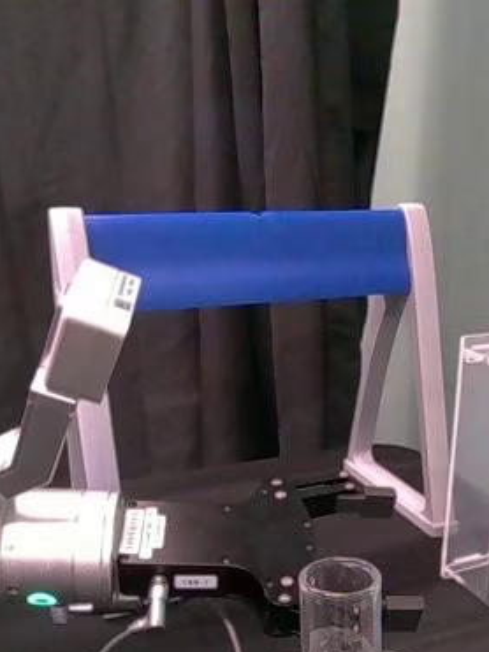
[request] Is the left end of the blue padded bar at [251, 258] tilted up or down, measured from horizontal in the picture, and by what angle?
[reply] down by 1 degree
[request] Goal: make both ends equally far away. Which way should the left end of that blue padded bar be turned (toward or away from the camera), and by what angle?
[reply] turn it away from the camera by 23 degrees
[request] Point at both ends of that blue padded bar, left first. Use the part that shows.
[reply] [88, 260] and [410, 256]
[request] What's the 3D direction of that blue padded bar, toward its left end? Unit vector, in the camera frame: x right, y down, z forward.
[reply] x=-0.93, y=0.06, z=-0.37
